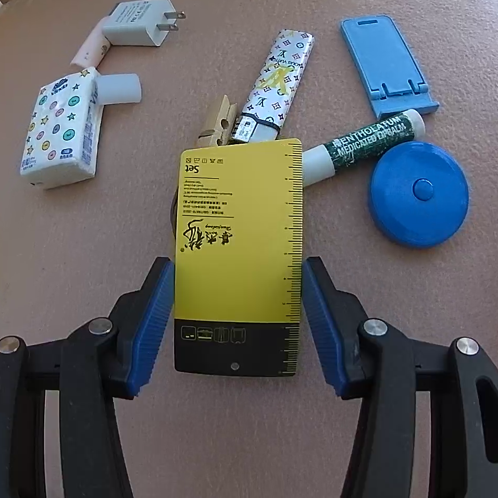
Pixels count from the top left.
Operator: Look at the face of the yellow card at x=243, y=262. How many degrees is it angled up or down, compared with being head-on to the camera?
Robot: down by 3°
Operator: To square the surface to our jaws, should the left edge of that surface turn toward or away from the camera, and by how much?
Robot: turn it toward the camera by 2°
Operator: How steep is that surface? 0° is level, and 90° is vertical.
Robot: 15°
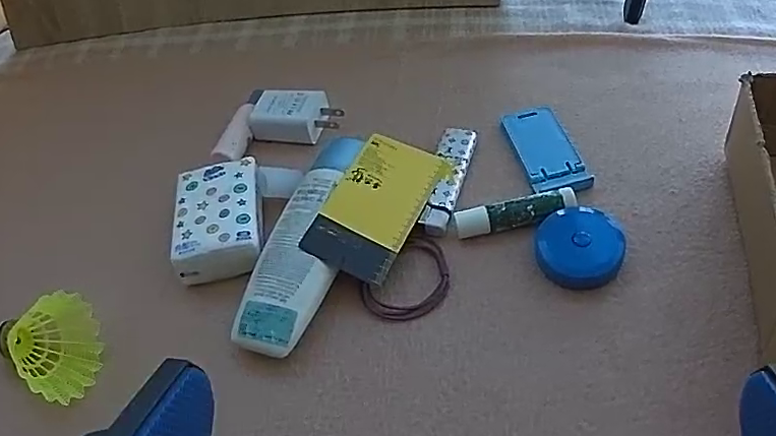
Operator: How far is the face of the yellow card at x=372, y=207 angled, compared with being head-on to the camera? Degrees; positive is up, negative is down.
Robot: 32
